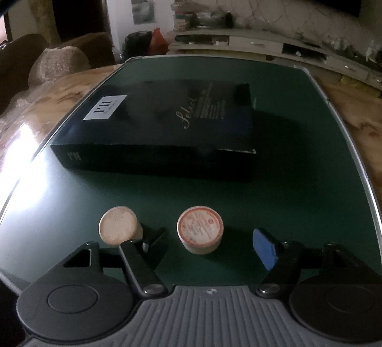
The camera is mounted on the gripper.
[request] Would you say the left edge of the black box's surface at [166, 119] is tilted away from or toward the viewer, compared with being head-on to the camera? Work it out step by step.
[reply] Normal (right, down, forward): (-0.07, -0.63, -0.77)
Result: away
